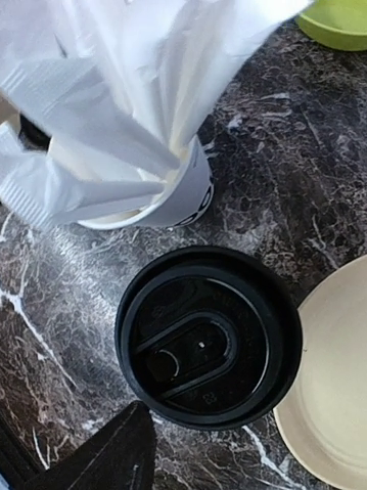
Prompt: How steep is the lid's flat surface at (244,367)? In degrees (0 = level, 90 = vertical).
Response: 3 deg

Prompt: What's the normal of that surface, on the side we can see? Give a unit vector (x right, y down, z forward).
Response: (-0.24, -0.08, -0.97)

